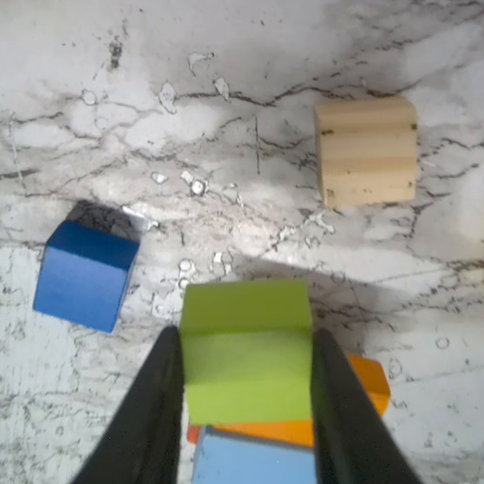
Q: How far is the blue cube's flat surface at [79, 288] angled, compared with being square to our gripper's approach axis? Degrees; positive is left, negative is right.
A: 2
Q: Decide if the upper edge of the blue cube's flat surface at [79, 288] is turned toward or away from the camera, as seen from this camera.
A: toward the camera
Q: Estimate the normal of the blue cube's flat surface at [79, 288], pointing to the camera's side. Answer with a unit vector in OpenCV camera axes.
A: x=-0.04, y=0.56, z=-0.83
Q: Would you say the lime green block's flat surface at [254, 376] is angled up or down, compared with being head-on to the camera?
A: down
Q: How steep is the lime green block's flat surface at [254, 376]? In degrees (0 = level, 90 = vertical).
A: 2 deg
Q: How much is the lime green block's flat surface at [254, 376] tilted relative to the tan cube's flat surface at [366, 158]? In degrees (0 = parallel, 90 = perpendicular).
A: 3 deg
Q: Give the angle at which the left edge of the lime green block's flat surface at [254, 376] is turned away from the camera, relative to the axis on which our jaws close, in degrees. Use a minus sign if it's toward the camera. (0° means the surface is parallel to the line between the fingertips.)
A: 0
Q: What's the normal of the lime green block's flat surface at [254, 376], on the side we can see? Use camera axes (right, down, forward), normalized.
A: x=-0.01, y=0.58, z=-0.81
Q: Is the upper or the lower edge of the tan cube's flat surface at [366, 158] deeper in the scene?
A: the lower edge
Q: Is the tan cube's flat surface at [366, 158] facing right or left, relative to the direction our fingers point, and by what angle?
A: left by 2 deg
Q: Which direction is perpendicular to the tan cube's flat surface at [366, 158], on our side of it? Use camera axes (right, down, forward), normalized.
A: x=-0.04, y=0.54, z=-0.84
